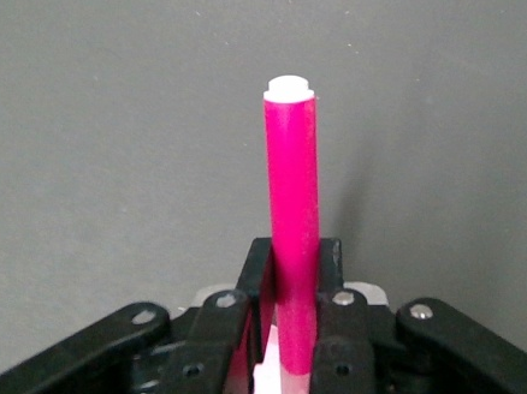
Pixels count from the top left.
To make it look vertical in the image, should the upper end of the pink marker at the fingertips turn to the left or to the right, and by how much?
Turn it to the right by 3°.
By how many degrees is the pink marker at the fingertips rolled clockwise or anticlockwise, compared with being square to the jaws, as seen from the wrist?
Anticlockwise by 1°.
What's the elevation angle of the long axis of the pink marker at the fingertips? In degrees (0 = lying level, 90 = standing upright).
29°.
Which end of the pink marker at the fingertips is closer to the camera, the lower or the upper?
The upper end.
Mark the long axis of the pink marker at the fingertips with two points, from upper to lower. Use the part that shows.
(287, 76) and (302, 393)
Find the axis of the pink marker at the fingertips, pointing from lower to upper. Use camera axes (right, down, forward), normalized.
x=-0.07, y=-0.94, z=-0.34
